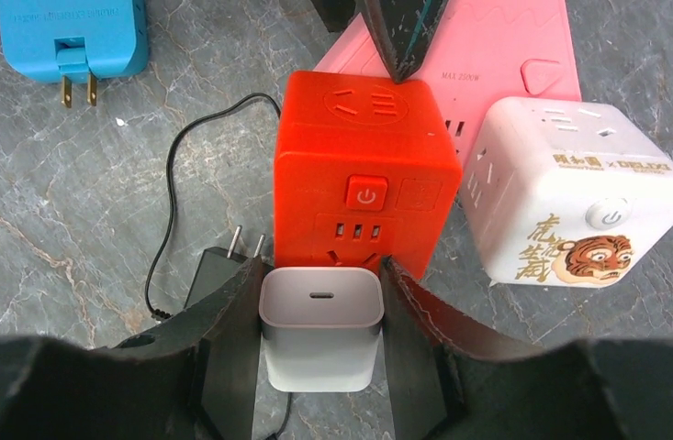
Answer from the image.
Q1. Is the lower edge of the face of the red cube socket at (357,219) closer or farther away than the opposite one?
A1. farther away

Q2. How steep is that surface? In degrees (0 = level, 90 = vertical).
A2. 37°

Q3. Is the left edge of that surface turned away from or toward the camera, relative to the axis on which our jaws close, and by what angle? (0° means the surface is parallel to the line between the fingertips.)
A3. 1° toward

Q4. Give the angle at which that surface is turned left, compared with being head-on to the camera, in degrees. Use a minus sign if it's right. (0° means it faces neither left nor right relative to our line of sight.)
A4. -5

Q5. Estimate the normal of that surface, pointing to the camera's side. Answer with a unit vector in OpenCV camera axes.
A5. x=0.03, y=0.61, z=-0.80

